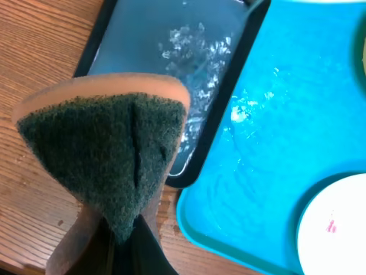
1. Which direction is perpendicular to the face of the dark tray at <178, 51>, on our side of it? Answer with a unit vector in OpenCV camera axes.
[0.21, 0.00, -0.98]
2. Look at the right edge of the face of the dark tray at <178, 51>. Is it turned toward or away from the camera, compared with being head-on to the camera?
away
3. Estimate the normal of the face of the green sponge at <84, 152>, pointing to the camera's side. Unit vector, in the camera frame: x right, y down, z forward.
[0.02, 0.24, -0.97]
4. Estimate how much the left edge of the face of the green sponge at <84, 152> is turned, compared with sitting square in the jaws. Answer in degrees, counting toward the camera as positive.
-12
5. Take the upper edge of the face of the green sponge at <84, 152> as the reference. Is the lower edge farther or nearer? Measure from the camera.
farther
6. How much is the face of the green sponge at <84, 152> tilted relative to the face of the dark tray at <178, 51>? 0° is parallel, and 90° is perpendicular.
17 deg
